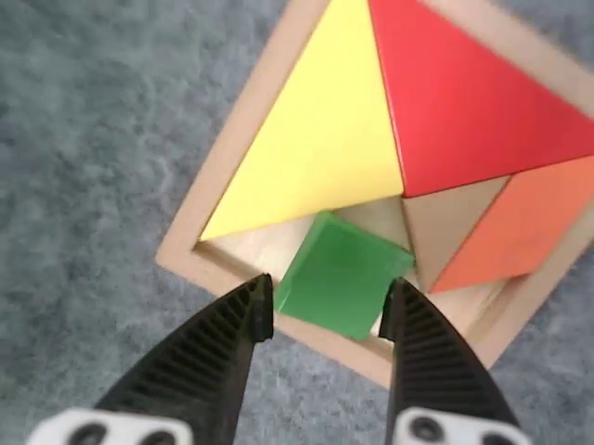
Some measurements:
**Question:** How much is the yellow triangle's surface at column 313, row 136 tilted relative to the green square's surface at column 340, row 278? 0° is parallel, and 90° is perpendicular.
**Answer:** 3°

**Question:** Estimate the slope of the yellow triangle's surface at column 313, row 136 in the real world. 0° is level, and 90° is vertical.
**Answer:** 2°

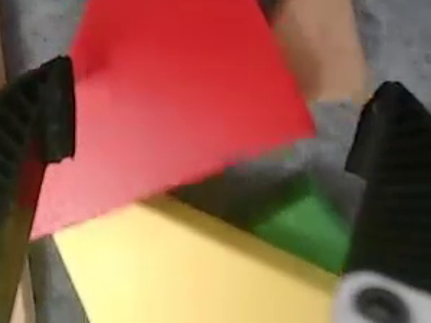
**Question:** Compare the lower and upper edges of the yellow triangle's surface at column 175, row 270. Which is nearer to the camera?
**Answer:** the upper edge

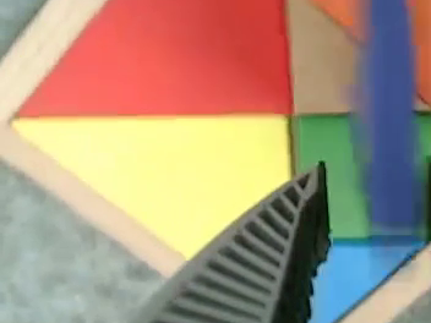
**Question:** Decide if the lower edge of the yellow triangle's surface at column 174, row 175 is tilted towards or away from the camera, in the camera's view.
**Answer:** away from the camera

